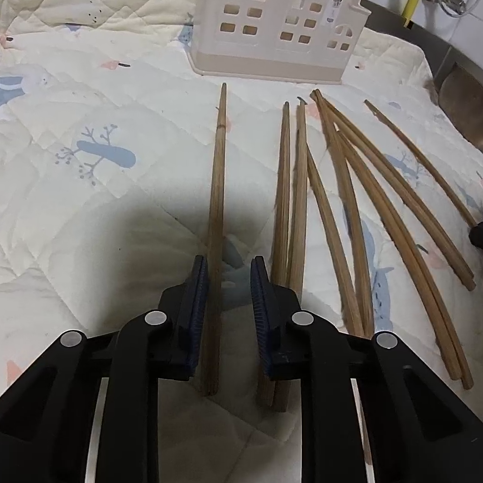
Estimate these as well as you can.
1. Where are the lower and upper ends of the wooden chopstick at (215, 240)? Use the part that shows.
(210, 395) and (223, 82)
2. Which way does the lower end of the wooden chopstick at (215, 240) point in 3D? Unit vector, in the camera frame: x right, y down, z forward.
x=0.02, y=0.87, z=-0.50
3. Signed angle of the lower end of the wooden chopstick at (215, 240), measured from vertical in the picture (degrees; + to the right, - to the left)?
-2
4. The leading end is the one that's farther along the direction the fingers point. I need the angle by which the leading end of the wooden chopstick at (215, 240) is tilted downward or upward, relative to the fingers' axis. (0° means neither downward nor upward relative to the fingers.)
35 degrees upward
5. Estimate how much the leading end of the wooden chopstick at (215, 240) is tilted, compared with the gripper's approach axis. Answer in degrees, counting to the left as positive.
-1
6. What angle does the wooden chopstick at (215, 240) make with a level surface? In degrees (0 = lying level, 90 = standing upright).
1 degree
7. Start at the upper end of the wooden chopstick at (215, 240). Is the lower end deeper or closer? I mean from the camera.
Closer
